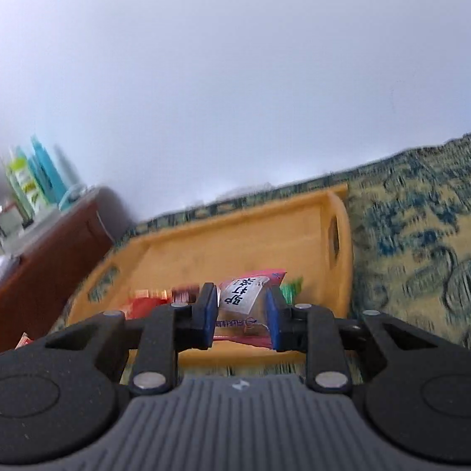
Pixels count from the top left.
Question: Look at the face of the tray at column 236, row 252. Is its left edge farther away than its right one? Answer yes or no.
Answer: yes

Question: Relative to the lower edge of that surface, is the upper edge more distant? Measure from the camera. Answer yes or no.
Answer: yes

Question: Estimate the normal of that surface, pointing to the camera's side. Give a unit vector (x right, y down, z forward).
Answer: (-0.38, -0.80, -0.46)

